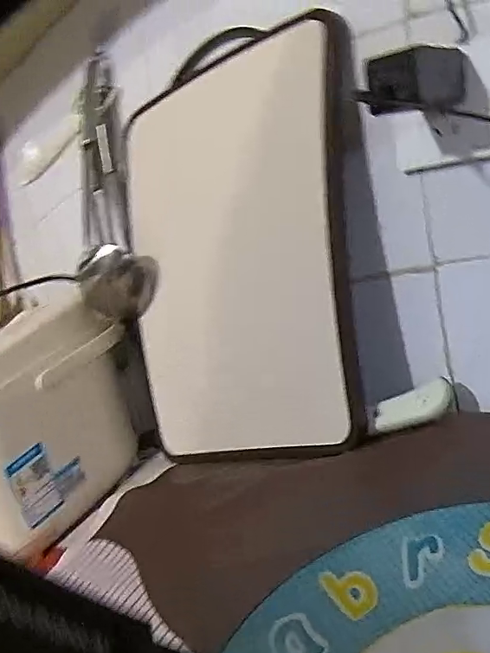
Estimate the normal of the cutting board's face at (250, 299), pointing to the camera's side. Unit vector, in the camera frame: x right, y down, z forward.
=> x=-0.71, y=0.18, z=-0.68
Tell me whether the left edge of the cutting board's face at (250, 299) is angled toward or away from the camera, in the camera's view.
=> away
